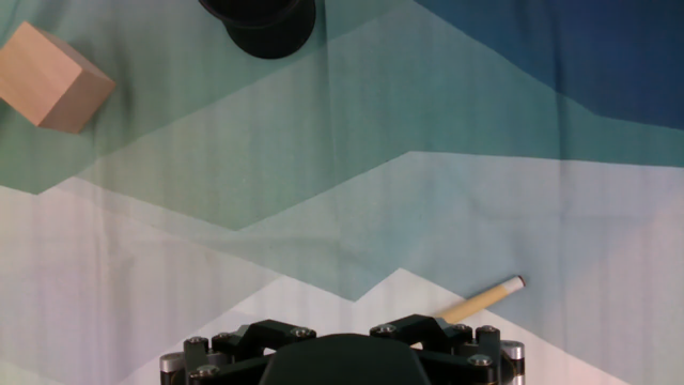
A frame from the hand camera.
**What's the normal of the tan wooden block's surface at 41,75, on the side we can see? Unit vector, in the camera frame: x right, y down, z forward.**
x=0.02, y=0.00, z=-1.00

